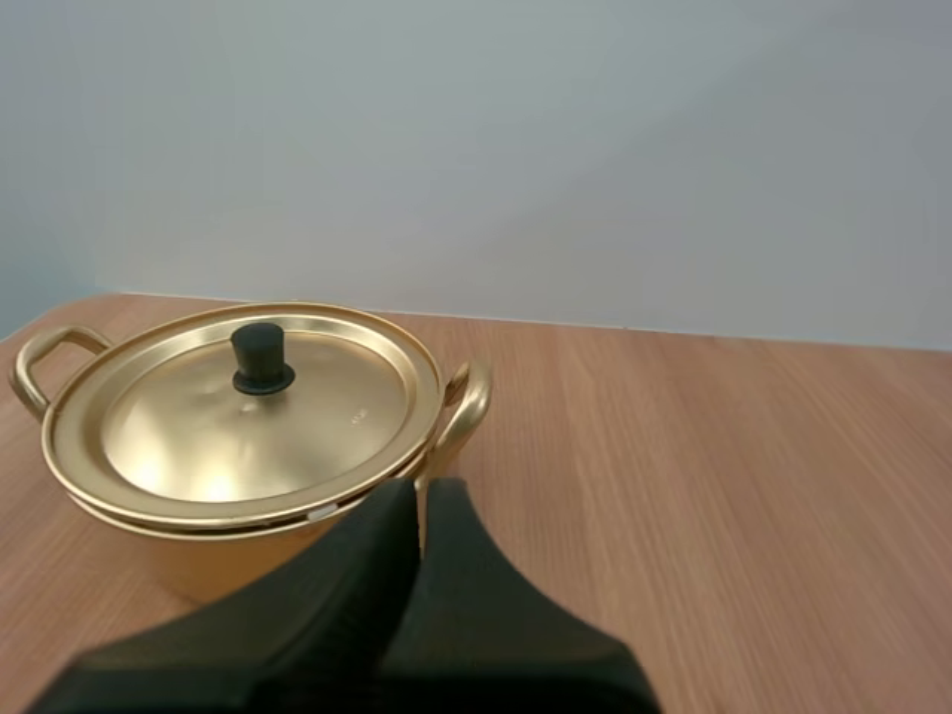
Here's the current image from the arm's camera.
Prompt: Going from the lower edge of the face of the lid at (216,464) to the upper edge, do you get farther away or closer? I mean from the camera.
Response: farther away

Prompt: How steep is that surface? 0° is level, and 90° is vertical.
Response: 5 deg

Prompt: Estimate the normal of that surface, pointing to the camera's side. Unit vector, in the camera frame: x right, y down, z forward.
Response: (-0.03, -0.85, -0.52)

